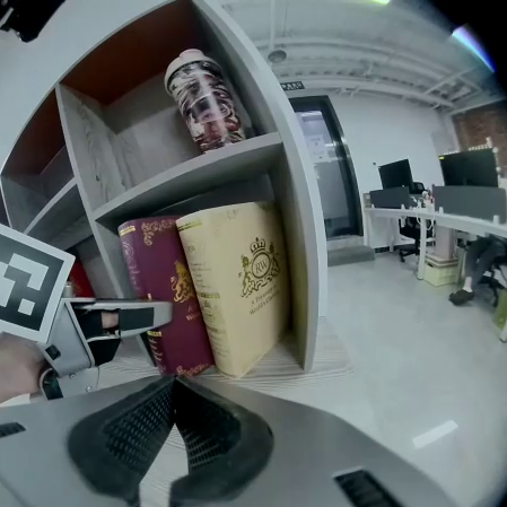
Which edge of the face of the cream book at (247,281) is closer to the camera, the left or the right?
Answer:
left
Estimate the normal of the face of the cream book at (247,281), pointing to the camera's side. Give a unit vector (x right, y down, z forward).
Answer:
[0.78, -0.02, -0.63]
